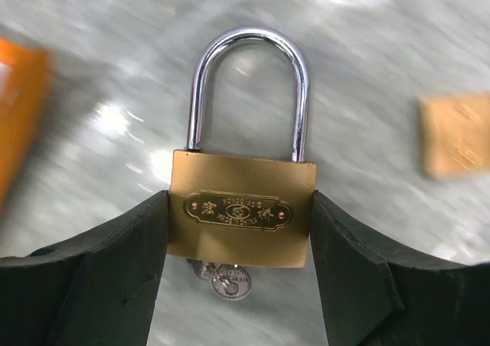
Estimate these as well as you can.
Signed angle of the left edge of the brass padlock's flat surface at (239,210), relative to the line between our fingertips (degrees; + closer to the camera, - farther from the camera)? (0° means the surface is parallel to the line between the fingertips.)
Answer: 0
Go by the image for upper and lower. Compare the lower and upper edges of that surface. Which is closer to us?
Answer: upper
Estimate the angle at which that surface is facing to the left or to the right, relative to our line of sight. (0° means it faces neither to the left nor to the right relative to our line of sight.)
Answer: 3° left
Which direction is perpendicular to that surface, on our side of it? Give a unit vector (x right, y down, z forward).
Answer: (-0.03, 0.08, -1.00)
